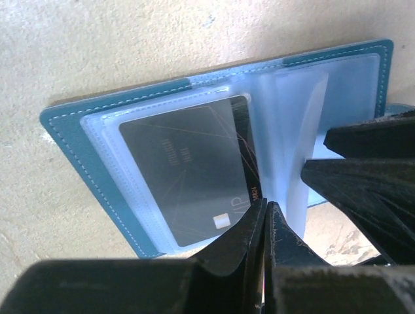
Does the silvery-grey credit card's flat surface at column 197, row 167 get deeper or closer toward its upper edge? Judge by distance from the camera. Closer.
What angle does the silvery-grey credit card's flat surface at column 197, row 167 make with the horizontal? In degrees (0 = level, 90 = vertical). 3°.
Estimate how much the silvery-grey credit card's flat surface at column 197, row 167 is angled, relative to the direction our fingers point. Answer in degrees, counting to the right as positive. 17
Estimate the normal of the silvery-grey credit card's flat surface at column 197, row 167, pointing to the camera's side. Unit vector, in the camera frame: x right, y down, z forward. [0.08, 0.53, -0.84]
